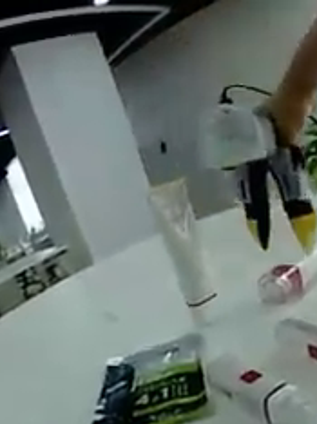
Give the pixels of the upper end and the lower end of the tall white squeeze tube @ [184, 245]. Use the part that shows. [164, 183] and [202, 308]
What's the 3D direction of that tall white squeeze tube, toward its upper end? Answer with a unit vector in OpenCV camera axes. x=-0.29, y=-0.95, z=0.05
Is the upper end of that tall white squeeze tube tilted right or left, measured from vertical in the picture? left
